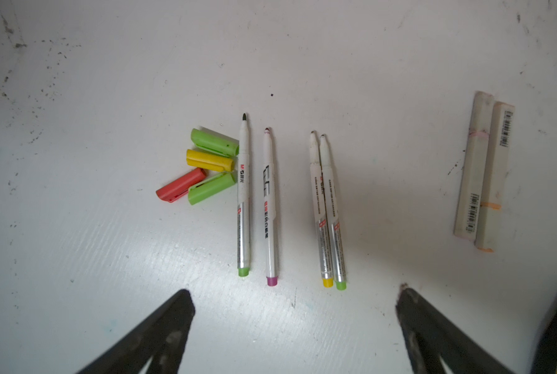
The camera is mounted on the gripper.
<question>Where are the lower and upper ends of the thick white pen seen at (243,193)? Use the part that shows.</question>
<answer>(243,276) and (244,113)</answer>
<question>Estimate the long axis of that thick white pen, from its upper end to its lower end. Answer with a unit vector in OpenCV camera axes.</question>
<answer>x=0.01, y=1.00, z=-0.06</answer>
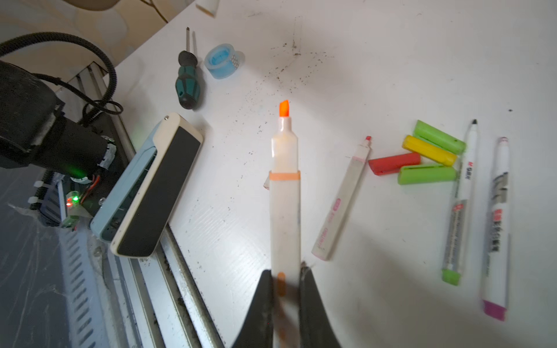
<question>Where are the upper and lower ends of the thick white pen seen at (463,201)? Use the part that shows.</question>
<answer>(474,119) and (451,284)</answer>
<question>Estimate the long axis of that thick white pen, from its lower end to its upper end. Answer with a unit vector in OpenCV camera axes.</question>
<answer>x=0.42, y=-0.87, z=0.26</answer>
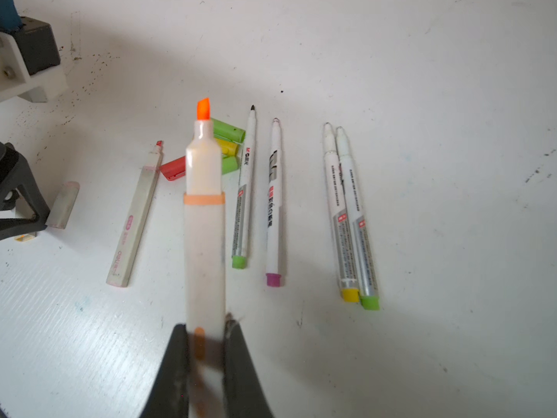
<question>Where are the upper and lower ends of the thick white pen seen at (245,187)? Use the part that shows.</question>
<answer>(252,105) and (237,268)</answer>
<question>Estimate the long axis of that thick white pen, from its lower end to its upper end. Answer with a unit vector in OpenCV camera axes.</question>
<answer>x=0.05, y=-0.95, z=0.32</answer>
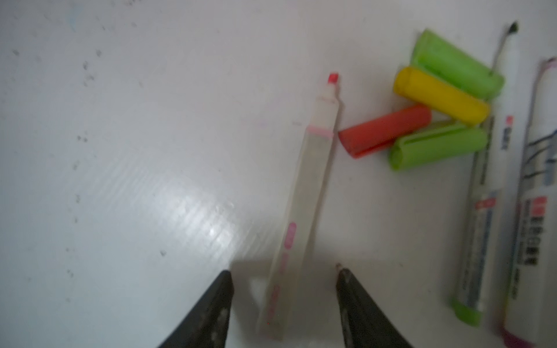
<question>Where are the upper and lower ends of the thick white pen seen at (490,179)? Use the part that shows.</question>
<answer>(516,21) and (466,323)</answer>
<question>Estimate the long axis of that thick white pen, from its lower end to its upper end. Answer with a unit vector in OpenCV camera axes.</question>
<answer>x=0.22, y=-0.98, z=0.01</answer>
